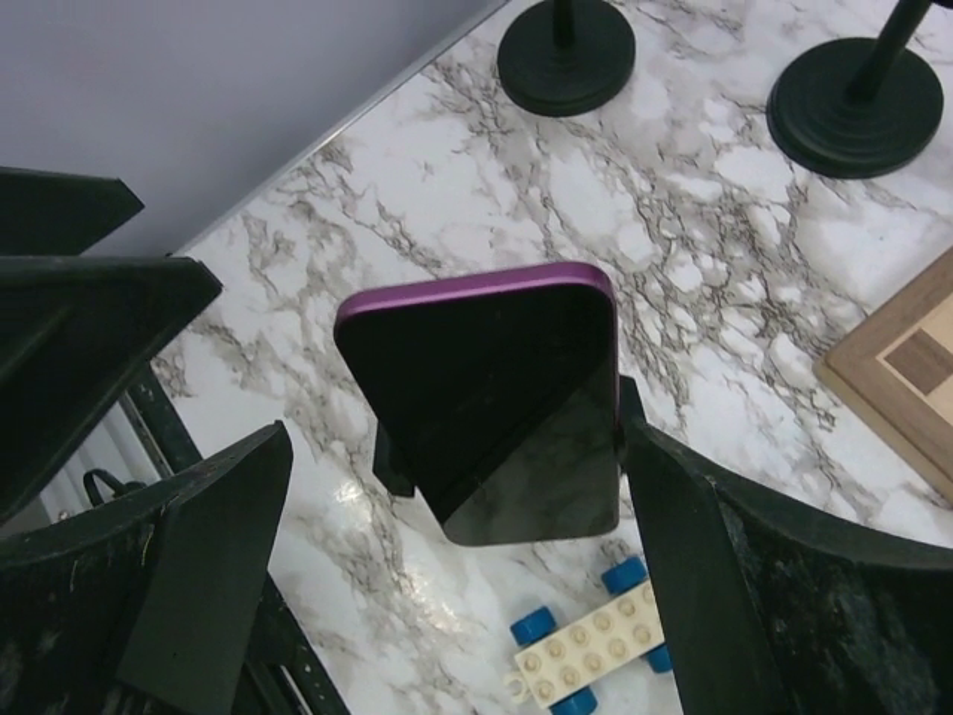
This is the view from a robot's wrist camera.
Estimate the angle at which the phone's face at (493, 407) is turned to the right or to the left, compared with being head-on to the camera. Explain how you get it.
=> Normal (right, down, forward): [0.01, 0.72, -0.70]
Result: right by 3 degrees
